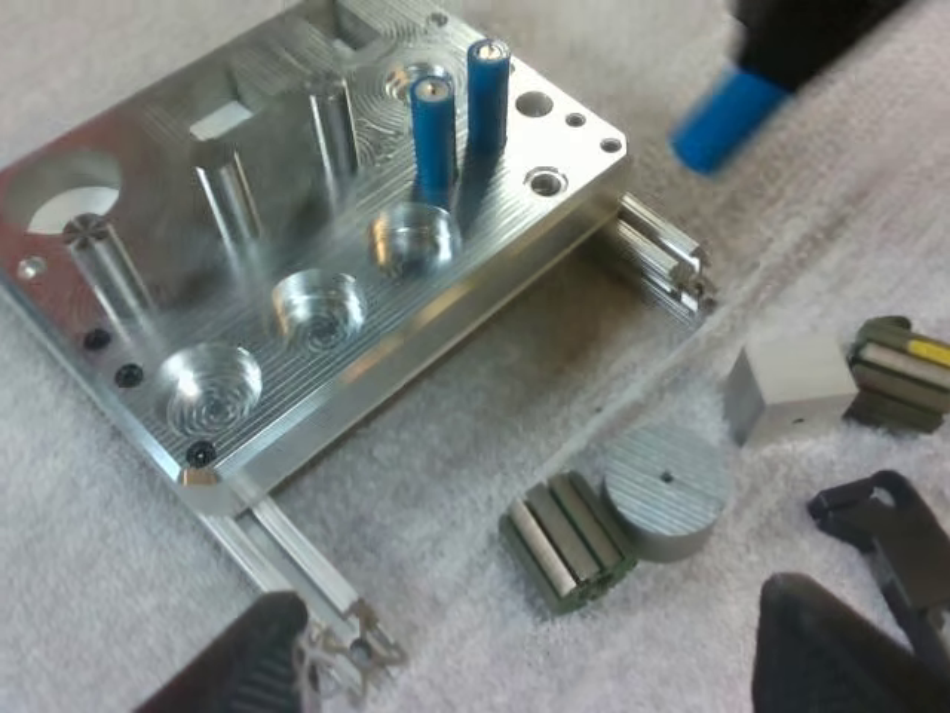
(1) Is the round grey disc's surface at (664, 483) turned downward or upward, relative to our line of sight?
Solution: Upward.
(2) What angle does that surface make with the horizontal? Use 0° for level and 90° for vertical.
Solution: 3°.
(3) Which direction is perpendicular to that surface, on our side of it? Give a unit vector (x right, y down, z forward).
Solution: [0.04, -0.56, -0.82]
